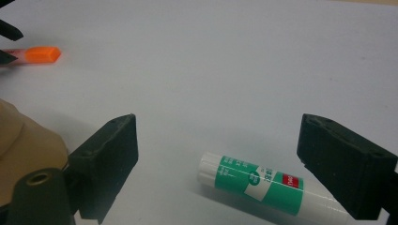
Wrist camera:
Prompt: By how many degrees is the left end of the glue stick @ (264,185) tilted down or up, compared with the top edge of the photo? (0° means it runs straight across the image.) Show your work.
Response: Ends: left (199,164); right (348,213)
Result: up by 18°

